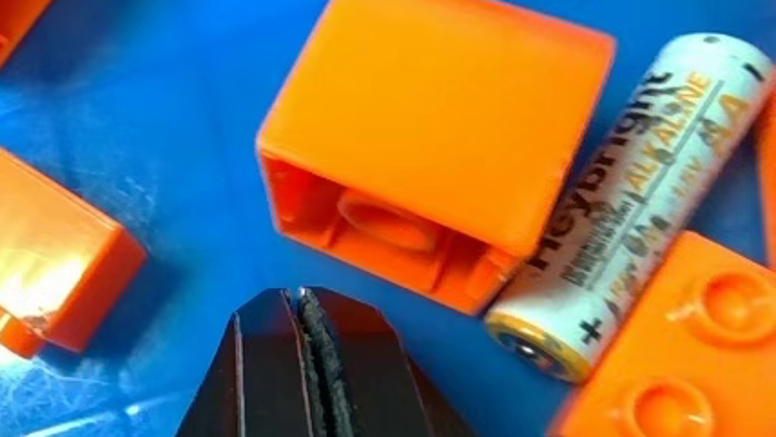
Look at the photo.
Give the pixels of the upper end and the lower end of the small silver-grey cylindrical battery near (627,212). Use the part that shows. (737,38) and (532,363)
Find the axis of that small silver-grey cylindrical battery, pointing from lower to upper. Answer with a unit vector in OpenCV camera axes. (0.52, -0.77, 0.37)
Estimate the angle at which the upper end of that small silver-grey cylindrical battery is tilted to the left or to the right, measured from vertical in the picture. To the right by 32 deg
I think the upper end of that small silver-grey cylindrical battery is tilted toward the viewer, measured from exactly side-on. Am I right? No
